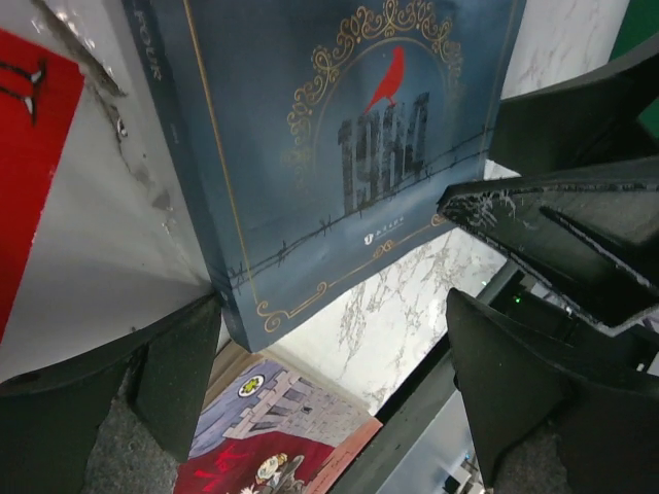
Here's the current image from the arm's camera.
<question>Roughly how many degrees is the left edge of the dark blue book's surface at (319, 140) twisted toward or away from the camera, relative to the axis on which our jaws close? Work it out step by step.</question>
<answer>Normal (right, down, forward): (0.63, 0.45, -0.63)
Line between the fingertips: (1.00, -0.01, -0.02)
Result: Toward by 40°.</answer>
